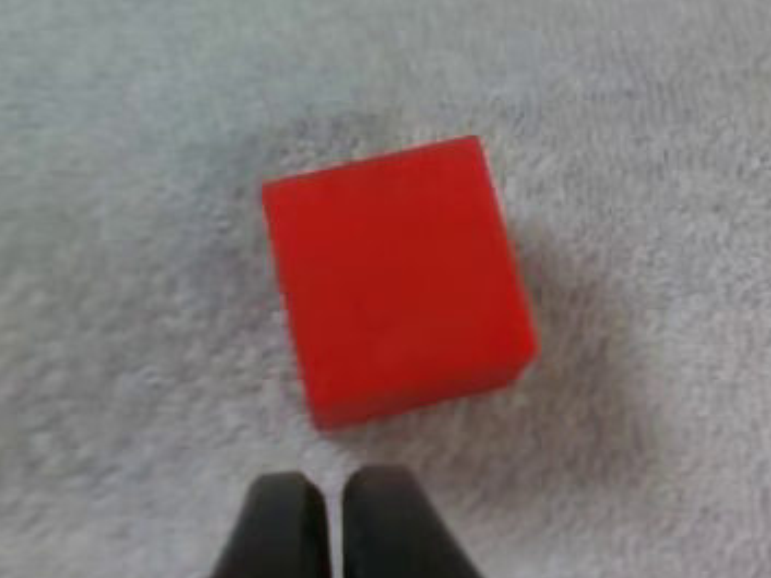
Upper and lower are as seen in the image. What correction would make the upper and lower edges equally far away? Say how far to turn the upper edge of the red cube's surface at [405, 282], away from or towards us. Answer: turn it 11° towards us
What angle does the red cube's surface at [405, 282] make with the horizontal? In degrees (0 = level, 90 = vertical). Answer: 1°
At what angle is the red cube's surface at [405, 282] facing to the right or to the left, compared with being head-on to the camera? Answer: 5° to the right
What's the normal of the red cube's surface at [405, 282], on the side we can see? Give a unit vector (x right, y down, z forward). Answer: (0.07, -0.18, -0.98)
